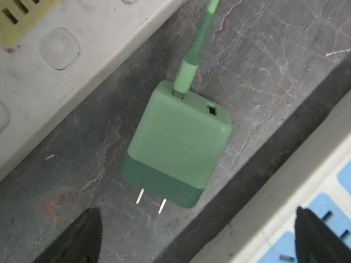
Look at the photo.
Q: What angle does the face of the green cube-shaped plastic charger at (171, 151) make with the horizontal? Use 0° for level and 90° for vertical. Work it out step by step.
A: Normal (right, down, forward): (-0.07, 0.34, -0.94)
Up: (-0.04, 0.23, -0.97)
Result: 7°
